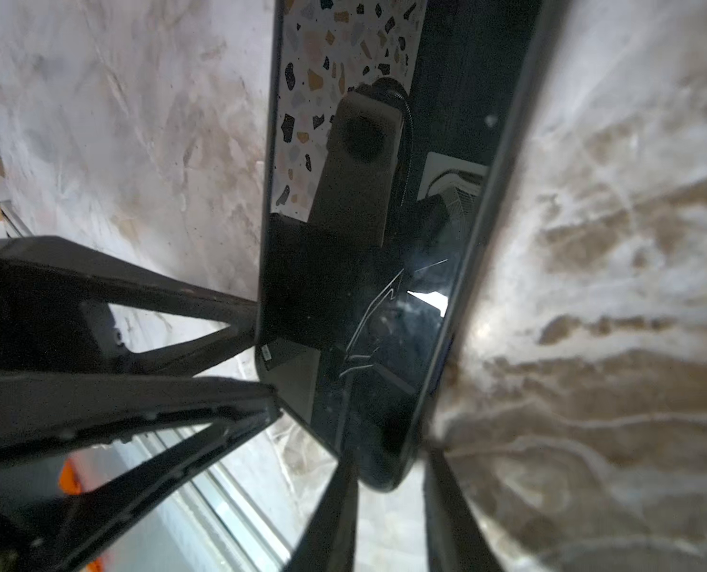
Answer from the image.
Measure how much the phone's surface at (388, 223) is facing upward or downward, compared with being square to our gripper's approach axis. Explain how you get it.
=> Normal (right, down, forward): x=-0.65, y=0.19, z=-0.74
Fingers: x=0.10, y=-0.46, z=0.88
Result: 14 degrees up
